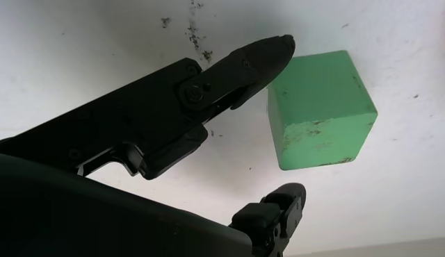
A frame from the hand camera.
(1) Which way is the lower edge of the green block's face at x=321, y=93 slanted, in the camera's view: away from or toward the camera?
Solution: Toward.
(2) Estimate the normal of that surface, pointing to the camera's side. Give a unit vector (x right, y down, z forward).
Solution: x=-0.13, y=-0.60, z=-0.79
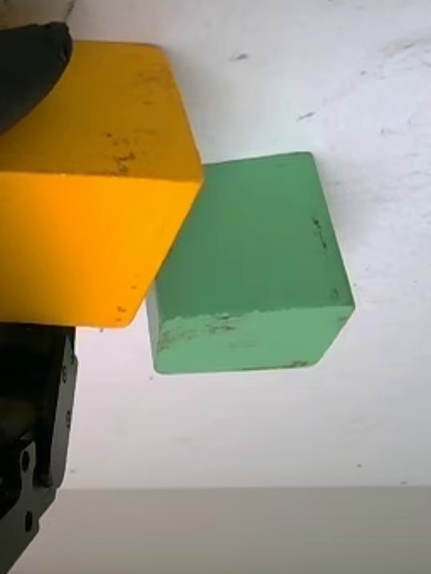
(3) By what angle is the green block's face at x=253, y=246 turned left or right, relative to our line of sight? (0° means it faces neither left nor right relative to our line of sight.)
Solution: 9° right.
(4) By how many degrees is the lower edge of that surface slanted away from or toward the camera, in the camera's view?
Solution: 29° toward.
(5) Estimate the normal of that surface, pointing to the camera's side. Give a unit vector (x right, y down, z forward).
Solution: x=0.11, y=-0.43, z=-0.89
